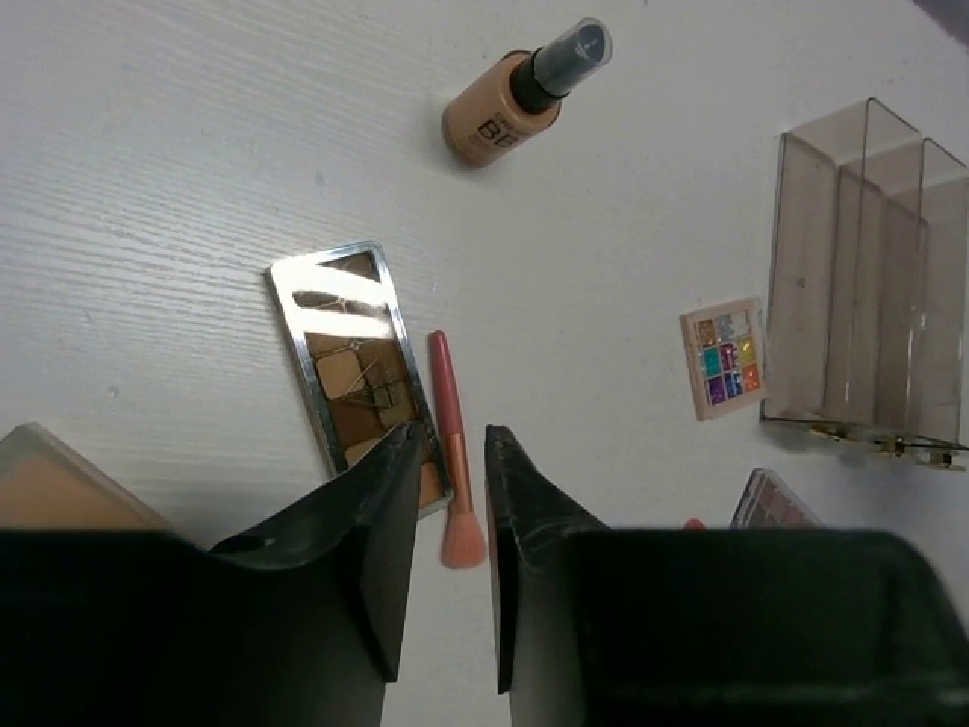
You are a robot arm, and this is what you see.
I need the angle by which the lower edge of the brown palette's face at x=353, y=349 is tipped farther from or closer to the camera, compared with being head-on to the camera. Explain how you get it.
Normal (right, down, forward): [0.52, -0.03, -0.86]
Result: 3 deg closer to the camera

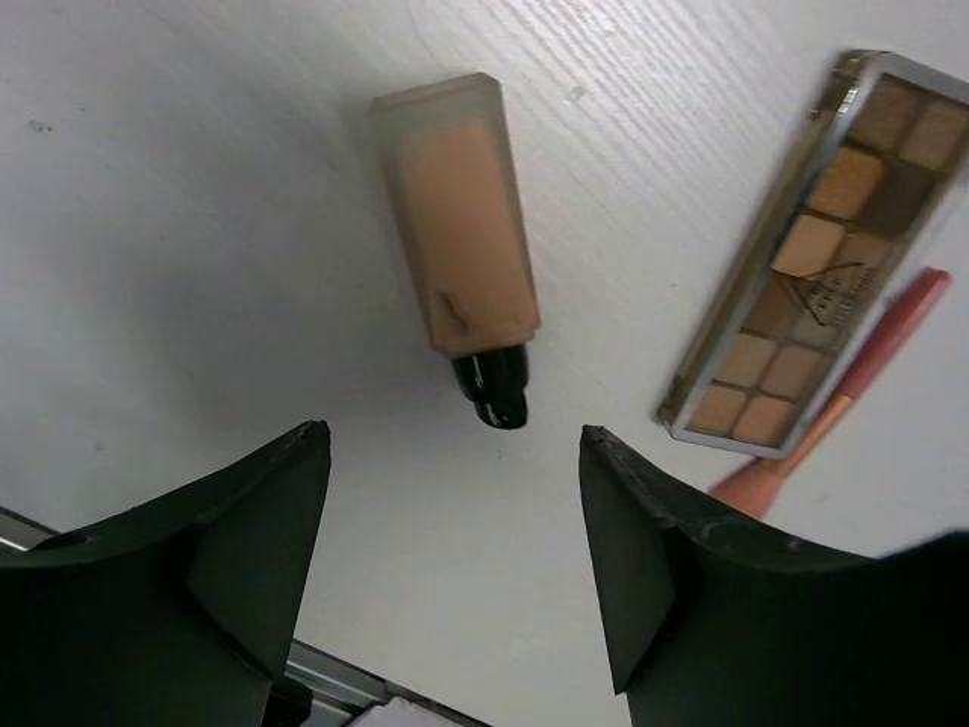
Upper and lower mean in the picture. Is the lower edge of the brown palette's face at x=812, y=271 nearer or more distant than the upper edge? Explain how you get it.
Normal (right, down, forward): [0.11, 0.49, -0.87]
Result: more distant

